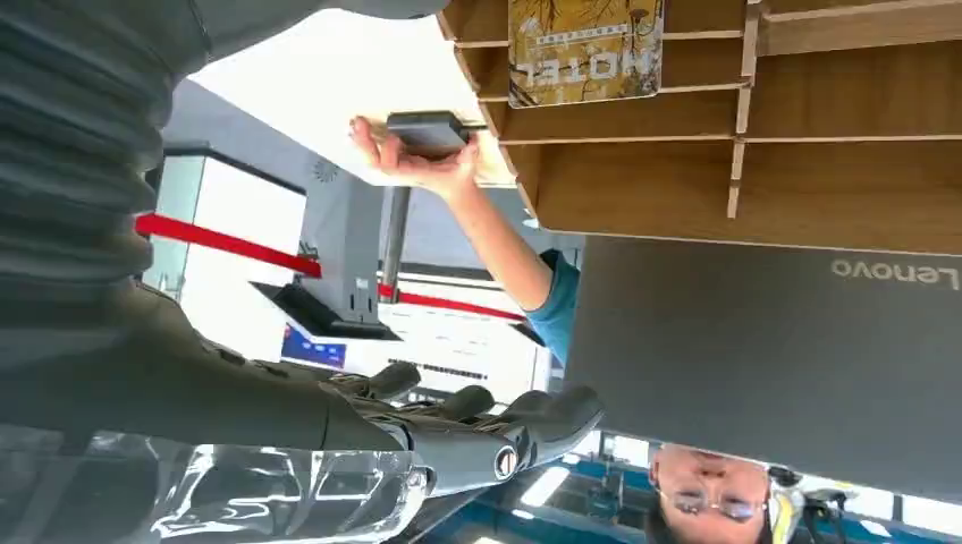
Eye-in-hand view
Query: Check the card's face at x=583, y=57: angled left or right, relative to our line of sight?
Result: Left.
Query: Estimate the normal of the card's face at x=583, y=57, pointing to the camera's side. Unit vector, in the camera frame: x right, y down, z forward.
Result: (-0.44, 0.13, -0.89)
